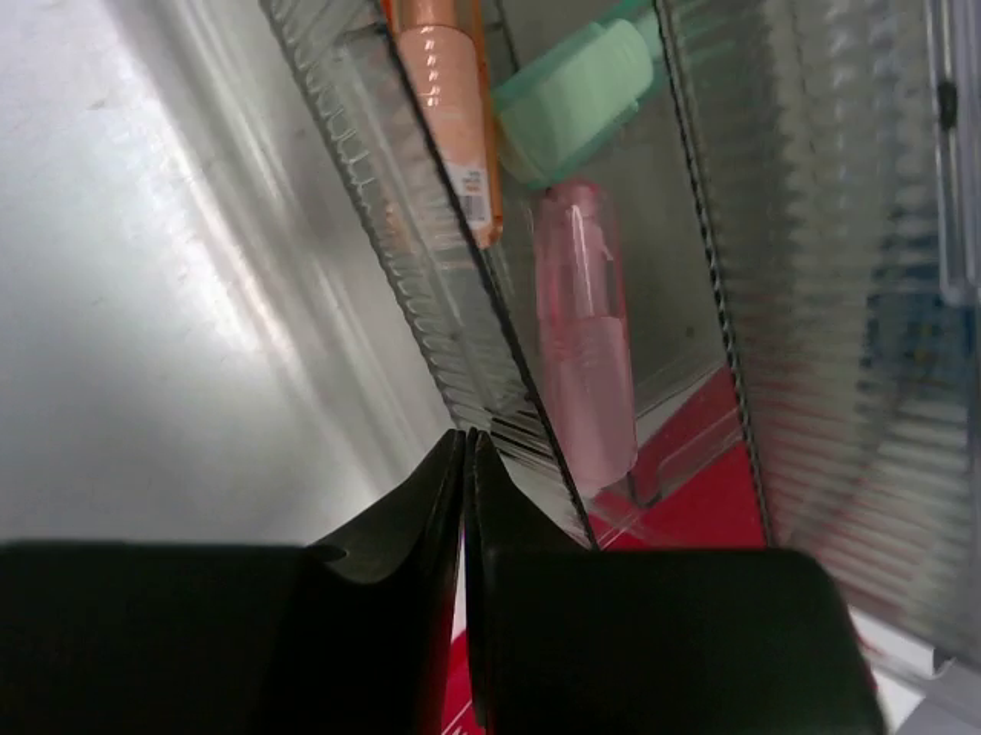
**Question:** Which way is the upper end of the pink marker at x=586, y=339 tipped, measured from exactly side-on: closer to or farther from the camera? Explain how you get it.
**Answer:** Ends: upper x=570, y=181; lower x=602, y=494
Axis, lower to upper (right, down, forward): x=-0.13, y=-0.98, z=-0.17
Result: Closer to the camera.

